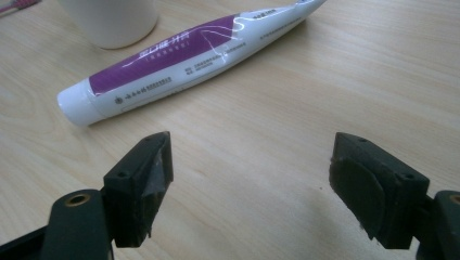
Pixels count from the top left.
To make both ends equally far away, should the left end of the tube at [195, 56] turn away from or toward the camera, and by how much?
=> turn it away from the camera by 5°
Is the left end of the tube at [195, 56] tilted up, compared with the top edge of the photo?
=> no
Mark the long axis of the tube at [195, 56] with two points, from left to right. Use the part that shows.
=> [63, 113] and [326, 0]
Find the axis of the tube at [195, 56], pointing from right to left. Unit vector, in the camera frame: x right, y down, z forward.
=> (-0.91, 0.42, -0.08)
